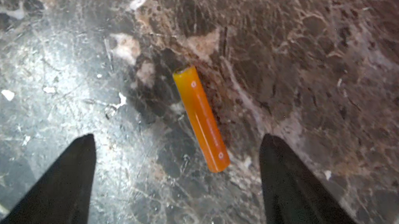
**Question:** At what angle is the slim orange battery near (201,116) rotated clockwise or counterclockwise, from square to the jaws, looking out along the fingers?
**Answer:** counterclockwise by 25 degrees

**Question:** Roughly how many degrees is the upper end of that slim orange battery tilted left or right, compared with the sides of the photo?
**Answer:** left by 22 degrees

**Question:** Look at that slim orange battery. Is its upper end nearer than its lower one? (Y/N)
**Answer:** Y

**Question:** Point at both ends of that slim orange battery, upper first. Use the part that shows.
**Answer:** (182,69) and (223,170)

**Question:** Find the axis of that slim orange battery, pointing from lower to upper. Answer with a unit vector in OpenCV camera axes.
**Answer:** [-0.38, -0.84, -0.40]

